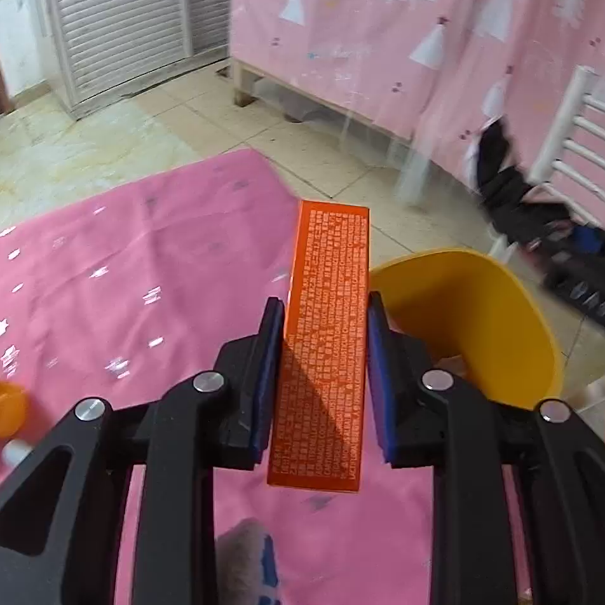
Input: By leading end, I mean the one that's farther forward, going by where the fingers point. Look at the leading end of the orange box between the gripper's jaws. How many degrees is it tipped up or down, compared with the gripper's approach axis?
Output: up by 36°
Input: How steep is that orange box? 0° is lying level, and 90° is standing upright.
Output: 7°
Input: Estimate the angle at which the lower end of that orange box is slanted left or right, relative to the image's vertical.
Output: left by 5°
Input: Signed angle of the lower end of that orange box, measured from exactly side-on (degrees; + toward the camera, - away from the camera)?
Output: 21
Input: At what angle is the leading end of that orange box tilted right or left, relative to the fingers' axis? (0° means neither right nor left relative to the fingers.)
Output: right by 6°
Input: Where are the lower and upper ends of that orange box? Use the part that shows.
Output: (313, 490) and (336, 202)
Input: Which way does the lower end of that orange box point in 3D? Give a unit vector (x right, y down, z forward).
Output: x=-0.10, y=0.90, z=-0.42
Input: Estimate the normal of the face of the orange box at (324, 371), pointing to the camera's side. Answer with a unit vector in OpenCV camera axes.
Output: x=-0.04, y=-0.43, z=-0.90
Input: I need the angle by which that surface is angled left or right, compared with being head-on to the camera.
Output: 0°
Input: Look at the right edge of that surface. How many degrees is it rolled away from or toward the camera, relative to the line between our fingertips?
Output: toward by 1°
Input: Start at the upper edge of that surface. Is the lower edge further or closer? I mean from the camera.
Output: closer
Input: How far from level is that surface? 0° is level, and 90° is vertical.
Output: 8°
